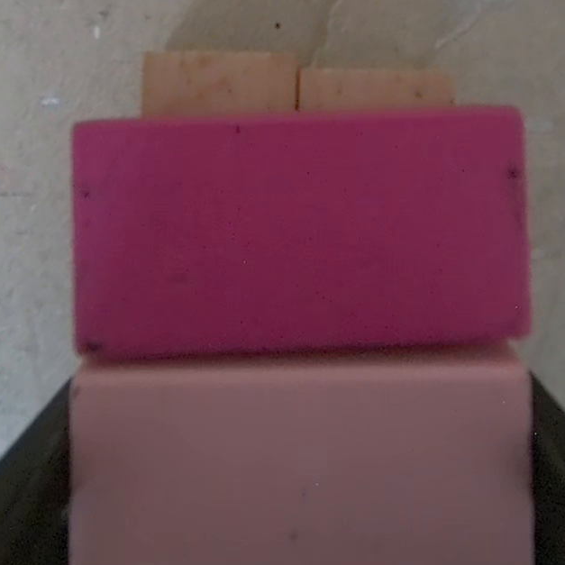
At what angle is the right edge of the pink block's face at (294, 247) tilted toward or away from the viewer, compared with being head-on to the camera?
1 deg away
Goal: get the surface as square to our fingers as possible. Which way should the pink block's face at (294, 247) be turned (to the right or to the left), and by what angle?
turn it 1 deg left
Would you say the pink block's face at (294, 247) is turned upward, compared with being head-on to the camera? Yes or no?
no
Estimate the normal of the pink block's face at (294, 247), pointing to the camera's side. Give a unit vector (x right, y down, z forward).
[0.00, 0.26, -0.96]
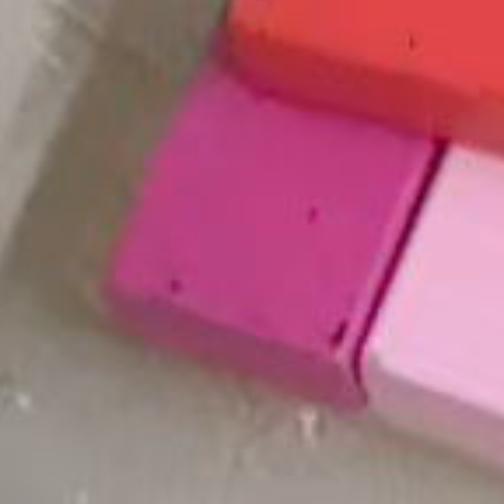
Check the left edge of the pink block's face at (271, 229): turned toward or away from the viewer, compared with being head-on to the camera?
away
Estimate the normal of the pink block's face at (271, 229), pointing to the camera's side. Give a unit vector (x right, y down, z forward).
[-0.20, -0.37, -0.91]
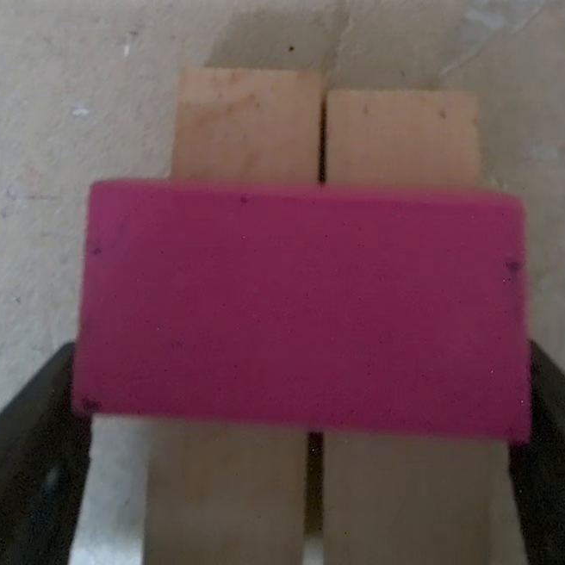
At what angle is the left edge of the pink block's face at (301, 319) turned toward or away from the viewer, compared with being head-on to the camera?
3 deg away
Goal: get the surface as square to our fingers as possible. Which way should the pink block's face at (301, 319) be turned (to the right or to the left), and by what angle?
turn it 5 deg right
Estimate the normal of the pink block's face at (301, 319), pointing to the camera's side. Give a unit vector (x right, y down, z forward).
[-0.08, 0.20, -0.98]
